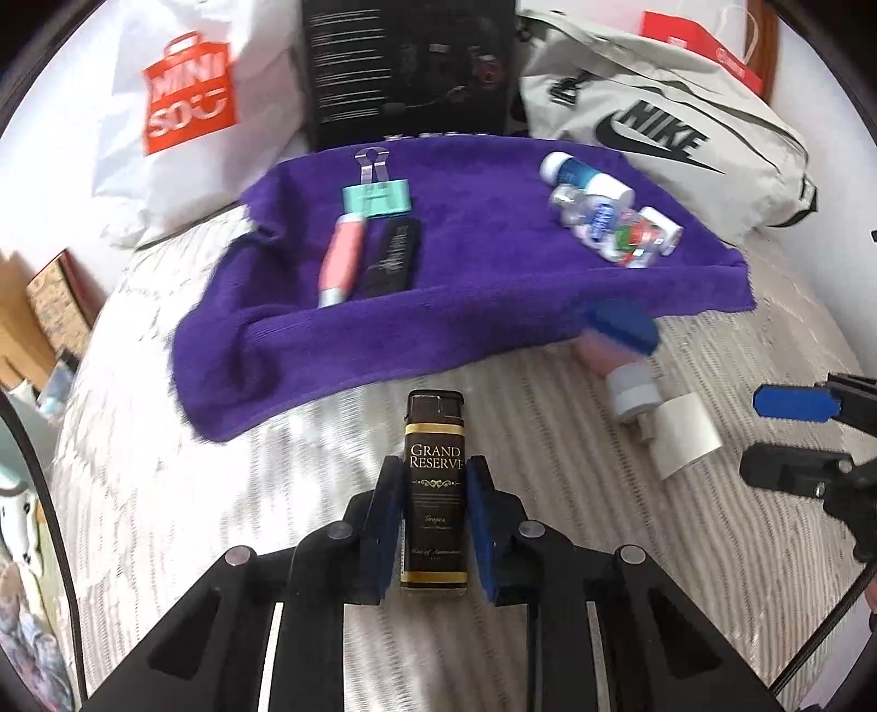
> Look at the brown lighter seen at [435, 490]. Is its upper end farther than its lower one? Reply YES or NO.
YES
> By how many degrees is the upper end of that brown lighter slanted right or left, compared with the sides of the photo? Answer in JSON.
{"direction": "none", "degrees": 0}
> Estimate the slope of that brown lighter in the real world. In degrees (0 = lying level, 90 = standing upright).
3 deg
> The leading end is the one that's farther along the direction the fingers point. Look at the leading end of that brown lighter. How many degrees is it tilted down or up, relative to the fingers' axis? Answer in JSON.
{"direction": "up", "degrees": 46}
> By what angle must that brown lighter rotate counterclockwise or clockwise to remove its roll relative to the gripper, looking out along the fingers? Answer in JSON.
{"turn": "none", "degrees": 0}
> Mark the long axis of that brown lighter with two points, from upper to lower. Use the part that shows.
[434, 389] and [436, 589]
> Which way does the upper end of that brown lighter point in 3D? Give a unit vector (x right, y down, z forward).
(-0.01, -0.84, 0.54)
